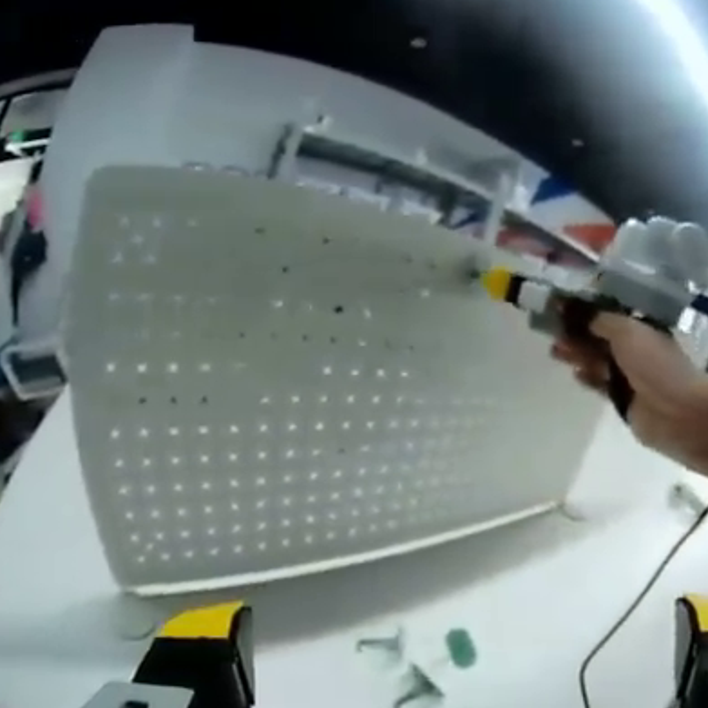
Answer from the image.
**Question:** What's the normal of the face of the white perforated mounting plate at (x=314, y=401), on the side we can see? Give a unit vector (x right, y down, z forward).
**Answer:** (0.39, 0.28, -0.87)

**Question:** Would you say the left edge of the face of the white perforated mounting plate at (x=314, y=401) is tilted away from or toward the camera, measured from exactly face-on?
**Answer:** toward the camera

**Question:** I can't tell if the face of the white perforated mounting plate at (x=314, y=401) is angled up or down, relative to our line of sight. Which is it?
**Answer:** down

